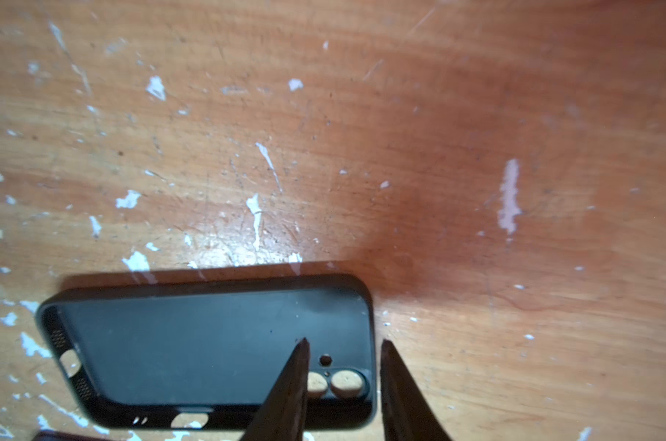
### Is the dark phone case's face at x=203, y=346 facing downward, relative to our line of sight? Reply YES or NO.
YES

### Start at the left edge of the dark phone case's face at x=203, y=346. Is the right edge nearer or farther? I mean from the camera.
nearer

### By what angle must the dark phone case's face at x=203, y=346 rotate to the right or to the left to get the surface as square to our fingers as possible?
turn it 2 degrees to the right

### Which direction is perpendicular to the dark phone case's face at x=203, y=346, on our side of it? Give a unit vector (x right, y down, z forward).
x=-0.07, y=0.35, z=-0.94

